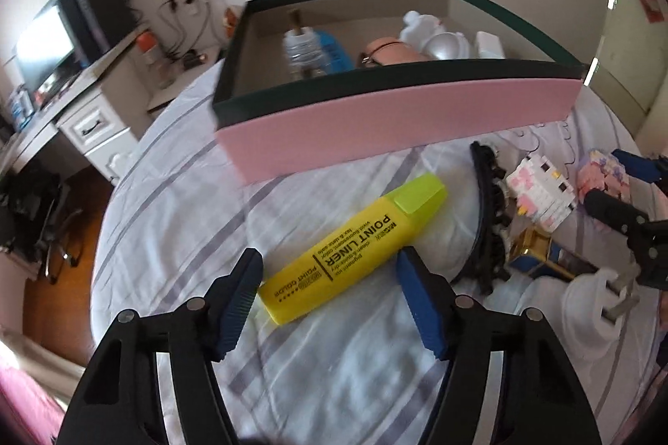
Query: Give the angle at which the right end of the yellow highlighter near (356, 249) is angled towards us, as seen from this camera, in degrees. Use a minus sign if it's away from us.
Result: -12
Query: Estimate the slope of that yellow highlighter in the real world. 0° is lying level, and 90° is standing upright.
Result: 2°.
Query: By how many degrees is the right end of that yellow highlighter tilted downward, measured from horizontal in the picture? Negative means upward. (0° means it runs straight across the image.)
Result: -36
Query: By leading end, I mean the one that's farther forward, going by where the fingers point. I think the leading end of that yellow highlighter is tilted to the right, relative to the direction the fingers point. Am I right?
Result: Yes.
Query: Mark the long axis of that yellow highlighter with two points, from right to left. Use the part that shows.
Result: (441, 181) and (266, 310)
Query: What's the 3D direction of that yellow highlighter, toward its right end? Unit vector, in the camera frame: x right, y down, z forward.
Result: x=0.81, y=-0.57, z=0.16
